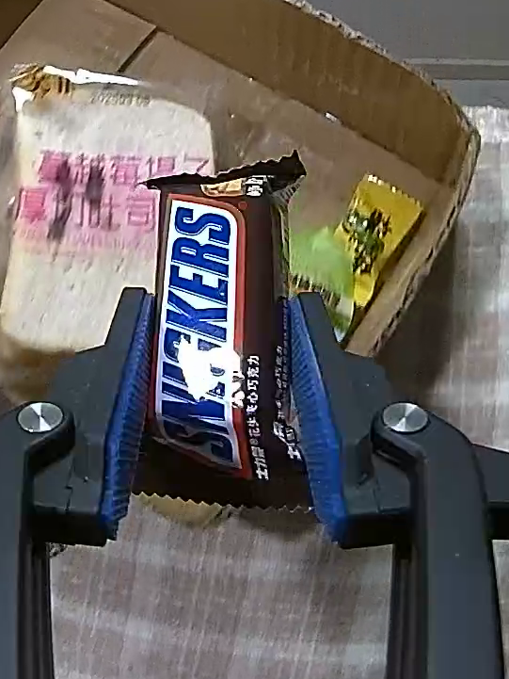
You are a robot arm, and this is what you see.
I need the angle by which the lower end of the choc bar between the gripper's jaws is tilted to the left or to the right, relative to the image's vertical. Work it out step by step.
Ends: lower 217,508; upper 226,154
Result: To the left by 1 deg.

